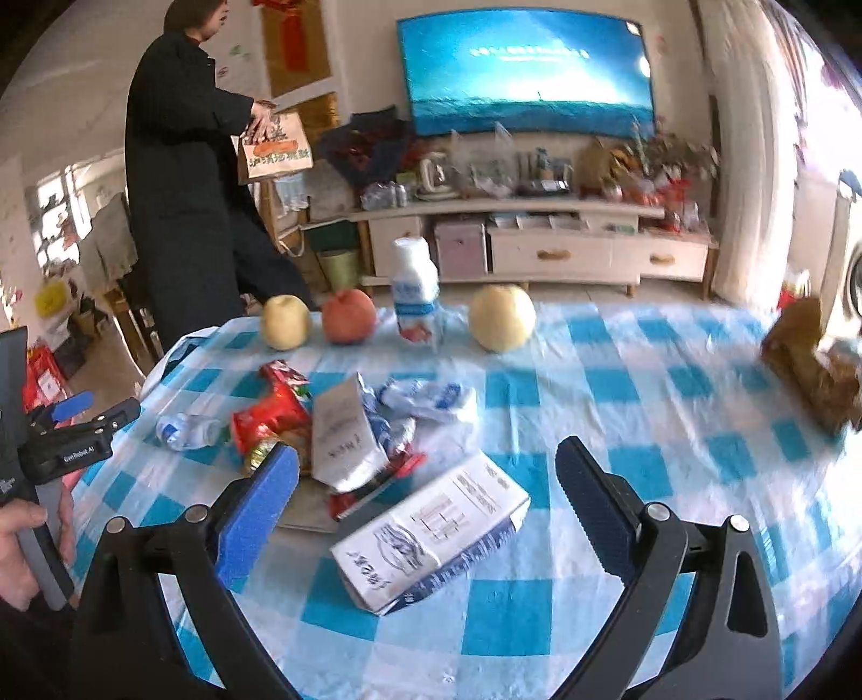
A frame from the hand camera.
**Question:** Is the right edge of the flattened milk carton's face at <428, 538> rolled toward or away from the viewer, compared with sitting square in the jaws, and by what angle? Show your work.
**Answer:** Normal (right, down, forward): x=-0.08, y=-0.76, z=-0.65
Line between the fingertips: x=1.00, y=0.00, z=0.02
Result: 6° toward

